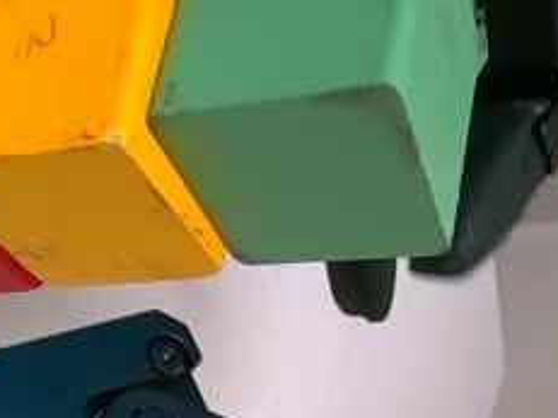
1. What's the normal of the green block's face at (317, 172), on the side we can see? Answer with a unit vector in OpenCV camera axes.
x=-0.11, y=0.83, z=-0.55
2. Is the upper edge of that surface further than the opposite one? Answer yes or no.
No
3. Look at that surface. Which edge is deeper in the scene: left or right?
The left edge
